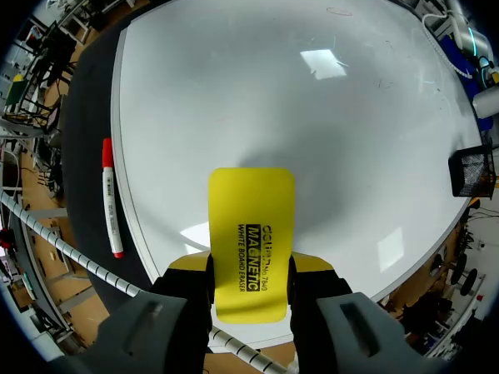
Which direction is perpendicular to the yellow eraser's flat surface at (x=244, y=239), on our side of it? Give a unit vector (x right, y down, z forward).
(0.03, -0.05, -1.00)
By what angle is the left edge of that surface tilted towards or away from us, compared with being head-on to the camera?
0 degrees.
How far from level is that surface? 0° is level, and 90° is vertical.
4 degrees.
